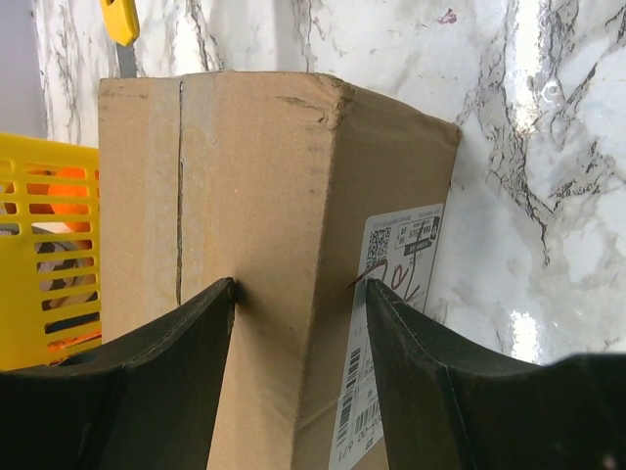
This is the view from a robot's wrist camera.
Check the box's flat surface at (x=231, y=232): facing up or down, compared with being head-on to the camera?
down

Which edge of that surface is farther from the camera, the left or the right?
left

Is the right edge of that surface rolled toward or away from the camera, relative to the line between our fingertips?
toward

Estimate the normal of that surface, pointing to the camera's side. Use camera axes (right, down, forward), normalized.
(-0.66, 0.10, -0.75)

